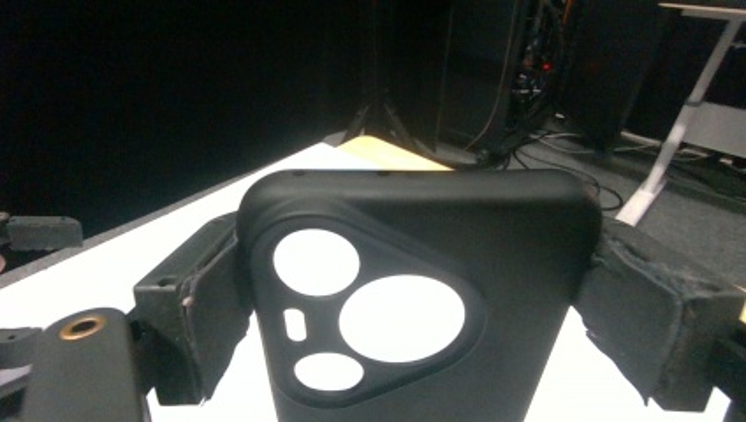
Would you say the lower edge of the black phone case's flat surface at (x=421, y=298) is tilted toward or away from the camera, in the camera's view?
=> Away.
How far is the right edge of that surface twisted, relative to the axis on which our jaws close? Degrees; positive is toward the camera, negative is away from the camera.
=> -1
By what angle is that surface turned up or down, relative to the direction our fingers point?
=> 5° down.
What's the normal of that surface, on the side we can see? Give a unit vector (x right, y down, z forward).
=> (0.02, 0.40, -0.92)
